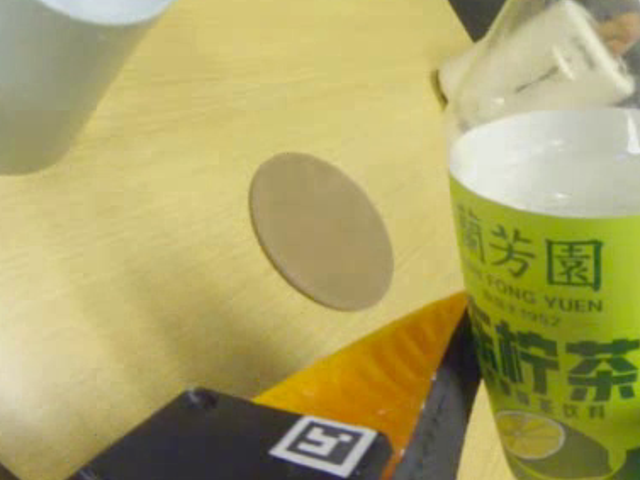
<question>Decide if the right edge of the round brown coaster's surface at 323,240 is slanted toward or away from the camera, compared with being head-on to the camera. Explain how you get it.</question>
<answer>Normal (right, down, forward): (0.65, -0.39, -0.65)
Result: away</answer>
